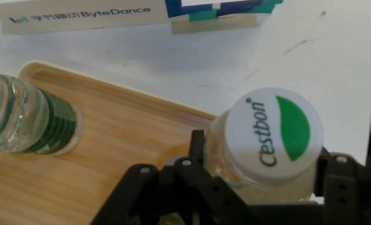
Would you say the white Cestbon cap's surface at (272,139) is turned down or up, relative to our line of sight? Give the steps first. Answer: Normal (right, down, forward): x=0.00, y=-0.55, z=-0.84
Result: Up.
